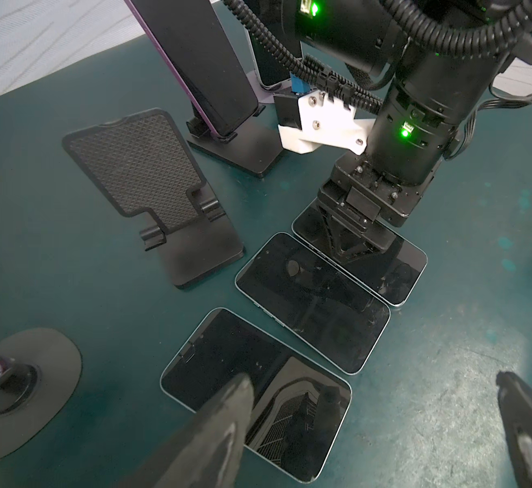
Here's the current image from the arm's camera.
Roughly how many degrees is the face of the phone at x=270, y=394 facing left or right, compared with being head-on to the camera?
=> Left by 10°
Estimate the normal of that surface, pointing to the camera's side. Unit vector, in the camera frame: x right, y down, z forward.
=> [-0.18, -0.48, -0.86]
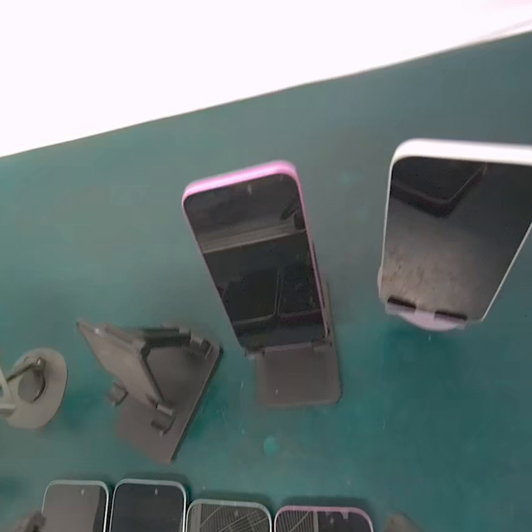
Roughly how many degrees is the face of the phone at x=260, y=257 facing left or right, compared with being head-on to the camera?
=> Left by 3°
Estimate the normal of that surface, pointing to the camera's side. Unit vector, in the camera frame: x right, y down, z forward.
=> [-0.03, 0.67, -0.74]
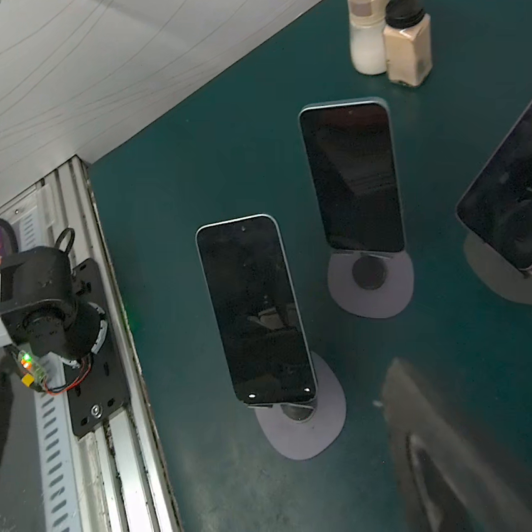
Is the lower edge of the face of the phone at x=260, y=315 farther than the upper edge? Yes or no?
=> Yes
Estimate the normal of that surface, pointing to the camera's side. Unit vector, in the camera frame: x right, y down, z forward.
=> [-0.16, 0.34, -0.93]
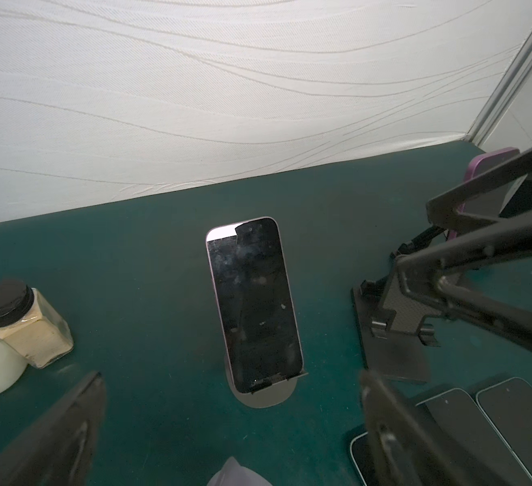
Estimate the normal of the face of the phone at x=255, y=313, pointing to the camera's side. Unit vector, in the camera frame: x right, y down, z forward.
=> [0.34, 0.01, -0.94]
